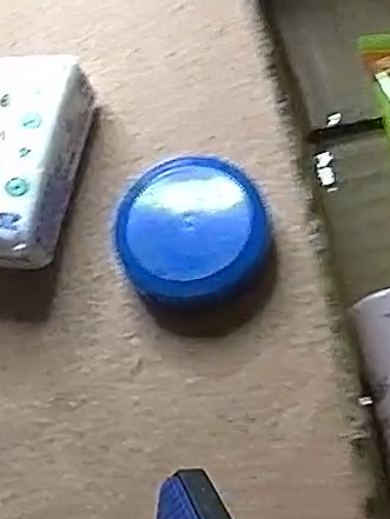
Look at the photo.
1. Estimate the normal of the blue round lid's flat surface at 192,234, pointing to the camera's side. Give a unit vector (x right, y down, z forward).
x=-0.21, y=-0.37, z=-0.91
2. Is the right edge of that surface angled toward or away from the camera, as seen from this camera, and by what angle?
toward by 13°
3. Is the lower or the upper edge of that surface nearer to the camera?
lower
